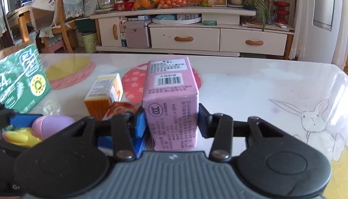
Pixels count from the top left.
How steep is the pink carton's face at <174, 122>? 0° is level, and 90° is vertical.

86°

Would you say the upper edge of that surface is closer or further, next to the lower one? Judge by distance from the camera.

closer

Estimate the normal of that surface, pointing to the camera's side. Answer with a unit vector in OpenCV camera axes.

x=0.06, y=0.58, z=-0.82

